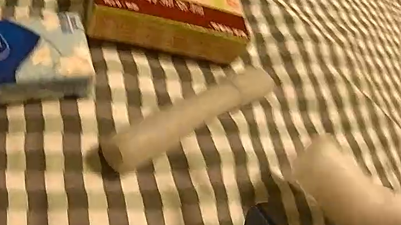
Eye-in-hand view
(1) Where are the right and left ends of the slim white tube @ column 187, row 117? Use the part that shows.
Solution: column 266, row 70 and column 105, row 161
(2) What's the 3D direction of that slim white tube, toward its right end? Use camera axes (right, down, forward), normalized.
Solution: (0.68, -0.39, 0.63)
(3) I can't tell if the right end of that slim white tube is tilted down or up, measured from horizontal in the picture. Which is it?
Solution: Up.
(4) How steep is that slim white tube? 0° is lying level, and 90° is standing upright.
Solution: 1 degree.
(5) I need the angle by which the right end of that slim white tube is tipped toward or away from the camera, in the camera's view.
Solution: Away by 40 degrees.
